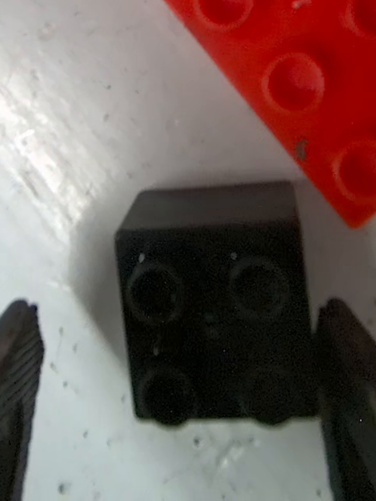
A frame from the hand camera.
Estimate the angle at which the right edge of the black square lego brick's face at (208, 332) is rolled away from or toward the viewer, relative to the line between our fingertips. 6° toward the viewer.
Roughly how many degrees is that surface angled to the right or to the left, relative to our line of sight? 4° to the left.
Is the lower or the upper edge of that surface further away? The lower edge.
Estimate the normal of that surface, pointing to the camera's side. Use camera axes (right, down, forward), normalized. [-0.09, 0.41, -0.91]
